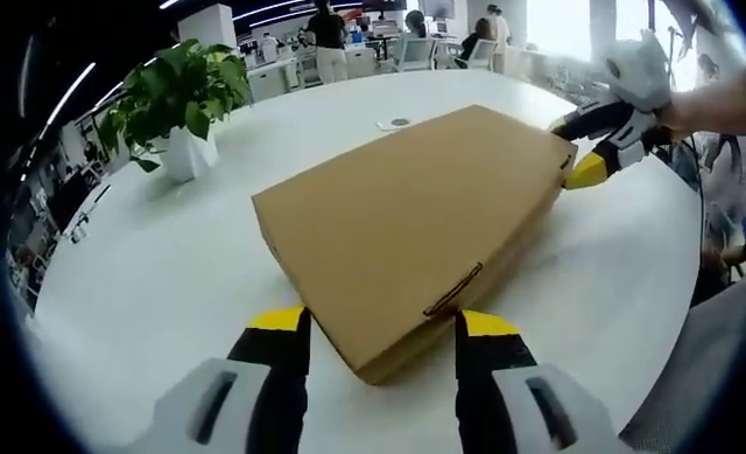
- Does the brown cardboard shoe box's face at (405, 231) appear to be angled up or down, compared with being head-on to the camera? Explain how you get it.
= Normal (right, down, forward): (-0.10, -0.68, -0.72)
Result: up
